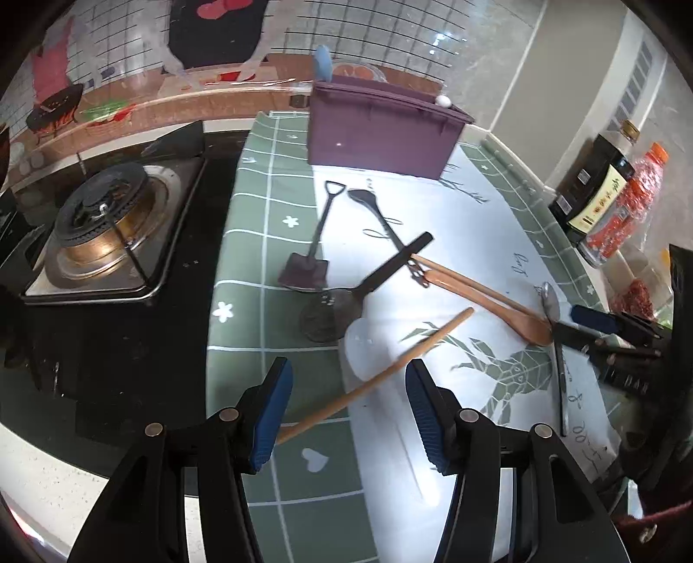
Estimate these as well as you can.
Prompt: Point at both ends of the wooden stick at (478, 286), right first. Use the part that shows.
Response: (542, 320) and (411, 255)

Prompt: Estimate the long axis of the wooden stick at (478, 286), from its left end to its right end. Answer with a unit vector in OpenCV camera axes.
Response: [0.92, 0.38, -0.07]

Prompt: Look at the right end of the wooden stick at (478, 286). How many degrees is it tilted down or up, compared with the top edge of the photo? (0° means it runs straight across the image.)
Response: 26 degrees down

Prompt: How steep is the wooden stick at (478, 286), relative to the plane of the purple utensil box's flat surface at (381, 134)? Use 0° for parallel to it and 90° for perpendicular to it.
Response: 29 degrees

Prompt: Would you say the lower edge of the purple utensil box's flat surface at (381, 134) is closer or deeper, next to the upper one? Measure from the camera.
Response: Deeper

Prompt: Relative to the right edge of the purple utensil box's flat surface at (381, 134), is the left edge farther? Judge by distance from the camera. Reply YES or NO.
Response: NO

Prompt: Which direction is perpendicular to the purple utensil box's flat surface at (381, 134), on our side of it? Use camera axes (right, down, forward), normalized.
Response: [0.14, 0.83, -0.54]

